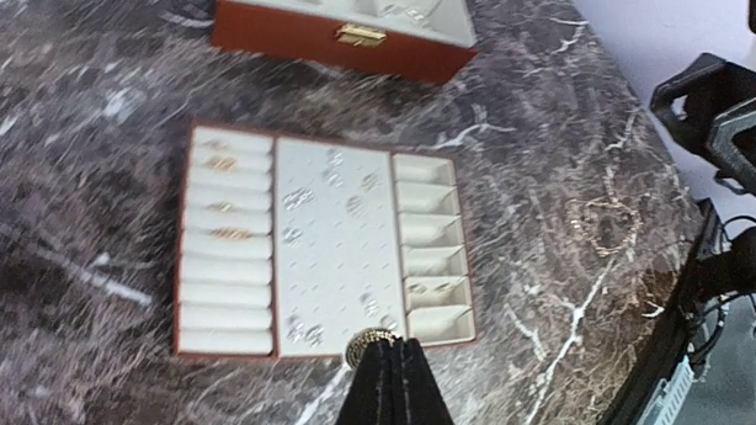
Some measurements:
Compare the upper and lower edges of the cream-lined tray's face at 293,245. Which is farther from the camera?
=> upper
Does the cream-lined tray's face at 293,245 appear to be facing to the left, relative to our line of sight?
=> no
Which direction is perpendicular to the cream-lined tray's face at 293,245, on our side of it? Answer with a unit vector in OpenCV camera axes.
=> (0.40, -0.29, -0.87)
